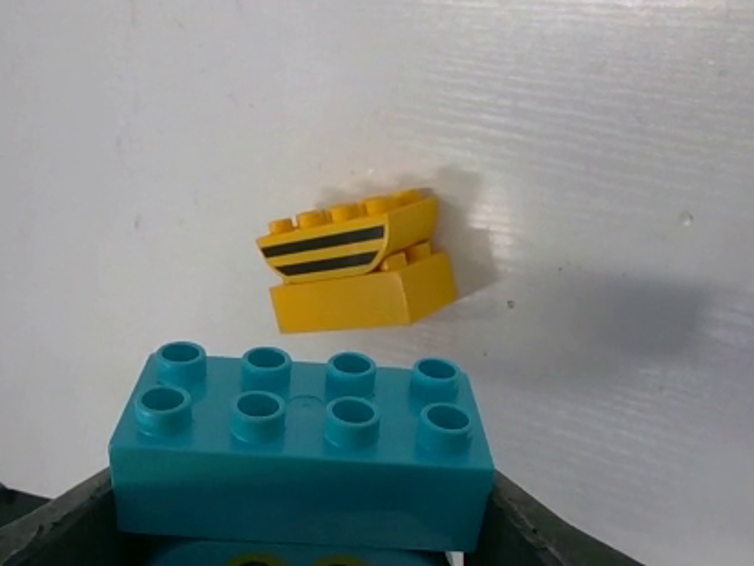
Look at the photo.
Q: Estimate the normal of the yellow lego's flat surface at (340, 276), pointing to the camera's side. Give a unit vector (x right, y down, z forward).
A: [-0.56, 0.25, -0.79]
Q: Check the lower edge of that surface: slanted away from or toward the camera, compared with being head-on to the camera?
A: away
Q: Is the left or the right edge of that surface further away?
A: left
